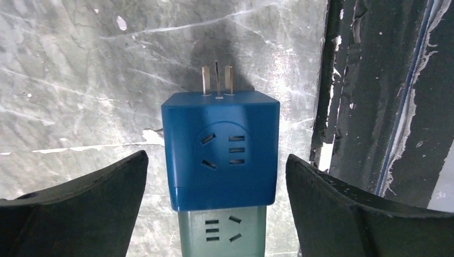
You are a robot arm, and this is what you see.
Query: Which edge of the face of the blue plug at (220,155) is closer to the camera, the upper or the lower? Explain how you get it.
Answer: Normal (right, down, forward): x=0.10, y=0.21, z=-0.97
Result: The upper edge
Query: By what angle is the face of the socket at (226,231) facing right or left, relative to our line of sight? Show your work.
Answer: Normal (right, down, forward): x=0.09, y=0.34, z=-0.93
Result: Right by 7°
